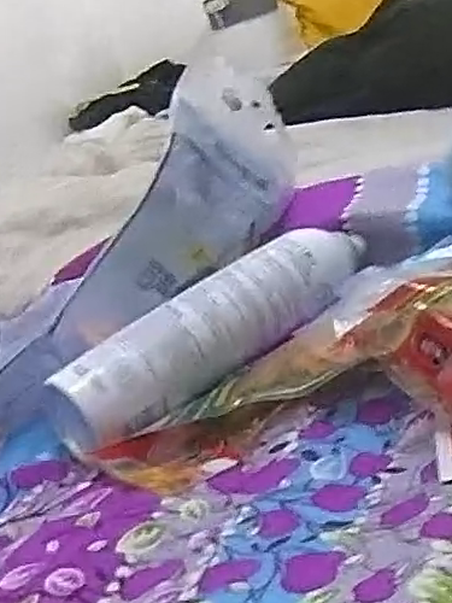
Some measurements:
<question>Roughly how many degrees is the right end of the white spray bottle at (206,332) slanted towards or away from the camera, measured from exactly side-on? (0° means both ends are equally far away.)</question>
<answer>away by 31°</answer>
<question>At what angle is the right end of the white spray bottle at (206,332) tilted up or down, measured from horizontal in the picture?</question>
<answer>up by 32°</answer>
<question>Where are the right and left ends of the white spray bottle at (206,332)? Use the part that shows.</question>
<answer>(363,242) and (56,432)</answer>
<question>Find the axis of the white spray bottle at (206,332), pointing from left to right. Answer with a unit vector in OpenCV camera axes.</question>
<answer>(0.74, -0.42, 0.53)</answer>
